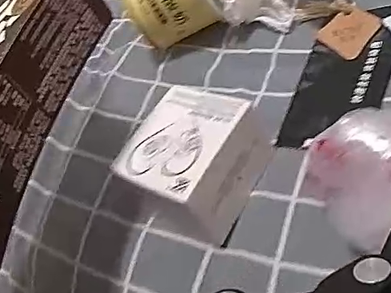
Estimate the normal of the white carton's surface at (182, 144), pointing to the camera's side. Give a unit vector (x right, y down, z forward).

[-0.46, -0.65, -0.60]

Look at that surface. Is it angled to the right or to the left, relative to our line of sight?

Left.

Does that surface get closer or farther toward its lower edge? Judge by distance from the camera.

Closer.

